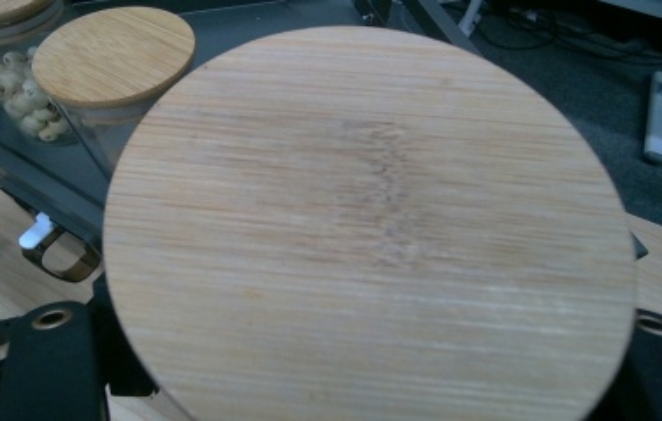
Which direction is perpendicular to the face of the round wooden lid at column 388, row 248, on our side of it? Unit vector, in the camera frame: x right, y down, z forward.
x=0.08, y=-0.38, z=-0.92

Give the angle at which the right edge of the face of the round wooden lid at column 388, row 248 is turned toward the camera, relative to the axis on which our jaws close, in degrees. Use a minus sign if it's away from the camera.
1

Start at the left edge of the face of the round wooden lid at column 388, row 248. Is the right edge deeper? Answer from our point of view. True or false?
True.

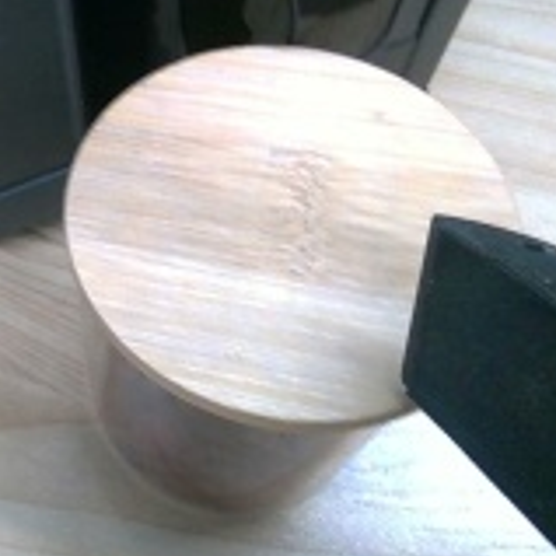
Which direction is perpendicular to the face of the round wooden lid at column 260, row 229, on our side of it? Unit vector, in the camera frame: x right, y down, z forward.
x=0.17, y=-0.44, z=-0.88

